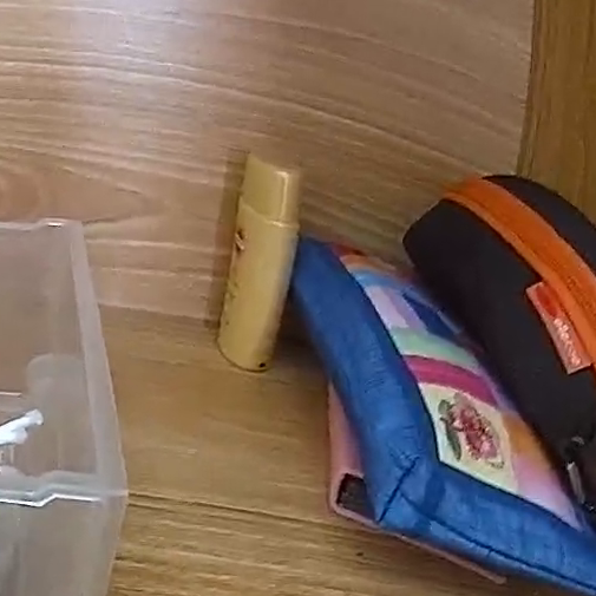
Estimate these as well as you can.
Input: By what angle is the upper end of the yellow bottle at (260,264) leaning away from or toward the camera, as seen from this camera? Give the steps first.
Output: Ends: upper (274,160); lower (241,367)
Axis, lower to upper (right, down, forward): [0.25, -0.91, -0.32]
Result: Toward by 18 degrees.
